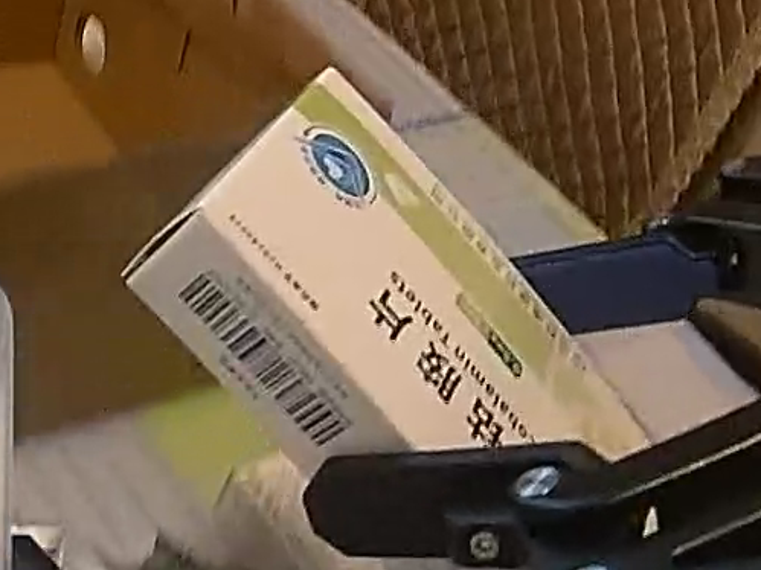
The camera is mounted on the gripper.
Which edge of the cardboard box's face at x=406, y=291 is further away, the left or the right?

the right edge

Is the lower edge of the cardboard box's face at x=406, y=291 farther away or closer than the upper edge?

closer

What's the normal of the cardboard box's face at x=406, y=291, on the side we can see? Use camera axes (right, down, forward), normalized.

x=0.64, y=-0.48, z=-0.60

